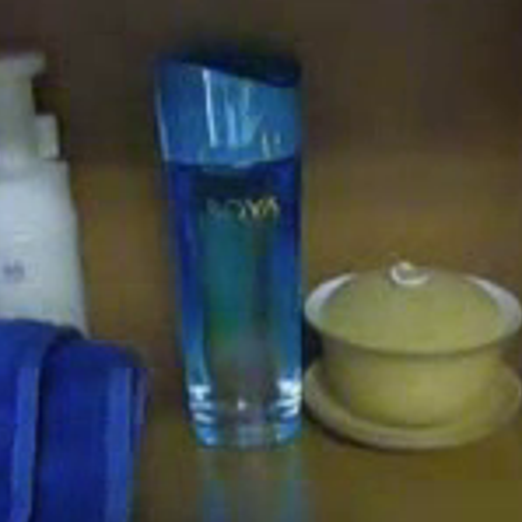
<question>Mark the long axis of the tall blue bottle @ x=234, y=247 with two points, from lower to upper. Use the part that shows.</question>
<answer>x=246, y=444 and x=223, y=51</answer>
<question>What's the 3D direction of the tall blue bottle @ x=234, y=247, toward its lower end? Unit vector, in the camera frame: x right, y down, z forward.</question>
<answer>[0.04, 0.90, 0.43]</answer>
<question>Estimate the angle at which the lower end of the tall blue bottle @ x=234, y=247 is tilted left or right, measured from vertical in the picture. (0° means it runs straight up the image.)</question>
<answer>Right by 3°.</answer>
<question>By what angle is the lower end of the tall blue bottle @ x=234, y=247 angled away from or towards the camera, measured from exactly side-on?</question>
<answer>Away from the camera by 26°.</answer>
